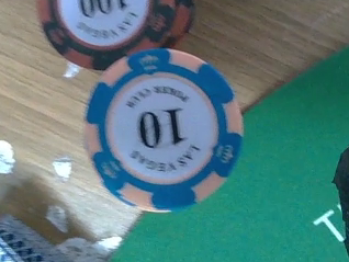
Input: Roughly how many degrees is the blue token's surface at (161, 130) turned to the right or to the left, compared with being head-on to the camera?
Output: 5° to the left
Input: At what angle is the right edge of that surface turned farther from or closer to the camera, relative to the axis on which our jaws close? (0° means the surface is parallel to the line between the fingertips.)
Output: 8° closer to the camera
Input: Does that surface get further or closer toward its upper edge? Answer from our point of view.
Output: Closer
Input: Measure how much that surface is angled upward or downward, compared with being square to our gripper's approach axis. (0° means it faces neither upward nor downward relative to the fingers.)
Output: 29° upward
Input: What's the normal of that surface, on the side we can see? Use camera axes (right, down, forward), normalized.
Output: [-0.06, 0.18, -0.98]
